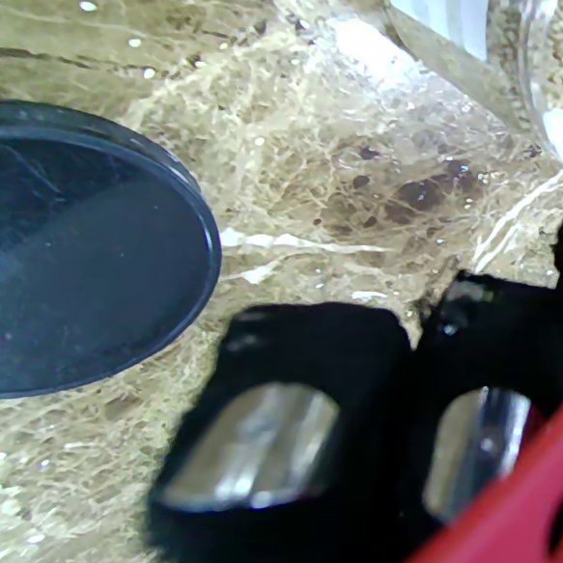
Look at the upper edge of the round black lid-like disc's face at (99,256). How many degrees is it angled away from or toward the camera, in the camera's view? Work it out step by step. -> Normal (right, down, forward): x=0.25, y=0.56, z=-0.79
Result: 32 deg toward the camera
